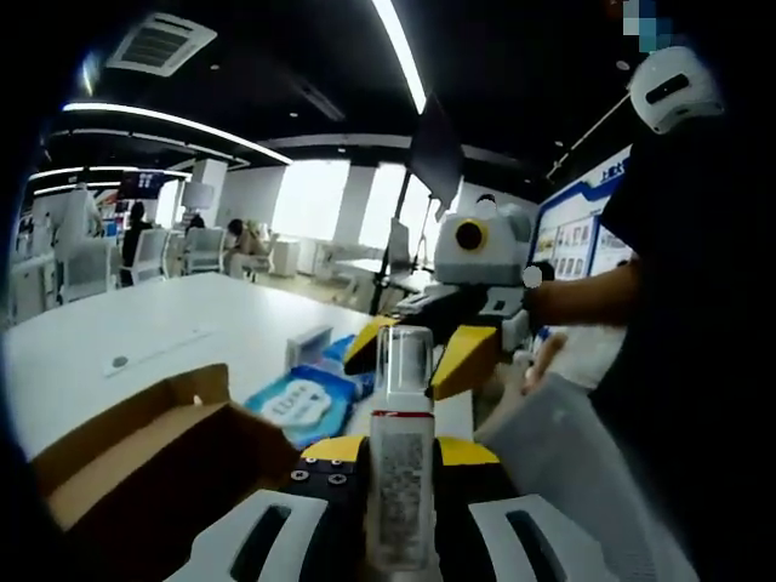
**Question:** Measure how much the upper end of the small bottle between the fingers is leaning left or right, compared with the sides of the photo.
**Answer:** right by 1 deg

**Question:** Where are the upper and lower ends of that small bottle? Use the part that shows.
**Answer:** (404, 326) and (401, 572)

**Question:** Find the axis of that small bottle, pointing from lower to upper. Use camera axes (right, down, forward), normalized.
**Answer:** [0.04, -0.81, 0.58]

